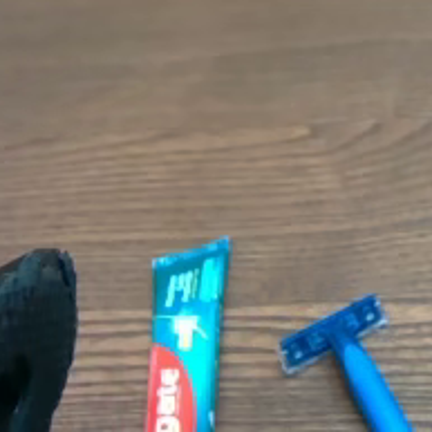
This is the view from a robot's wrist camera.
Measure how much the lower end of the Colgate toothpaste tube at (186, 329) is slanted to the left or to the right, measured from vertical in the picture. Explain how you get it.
Ends: lower (177, 431); upper (194, 236)
Result: Left by 5 degrees

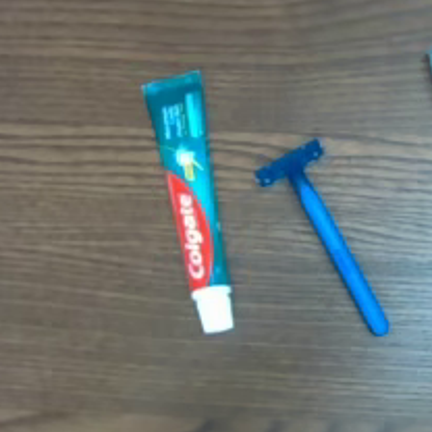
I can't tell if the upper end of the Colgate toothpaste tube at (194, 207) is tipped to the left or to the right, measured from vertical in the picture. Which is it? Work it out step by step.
Ends: upper (170, 74); lower (217, 332)
Result: Left

